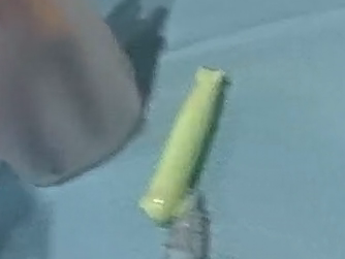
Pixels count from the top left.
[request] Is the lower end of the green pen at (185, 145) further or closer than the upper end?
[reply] Closer
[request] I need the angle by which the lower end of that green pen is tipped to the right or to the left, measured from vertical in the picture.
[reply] 20 degrees left
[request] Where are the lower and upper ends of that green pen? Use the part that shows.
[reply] (158, 223) and (213, 67)
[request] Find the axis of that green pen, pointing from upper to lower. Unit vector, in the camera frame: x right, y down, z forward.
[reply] (-0.31, 0.80, -0.51)
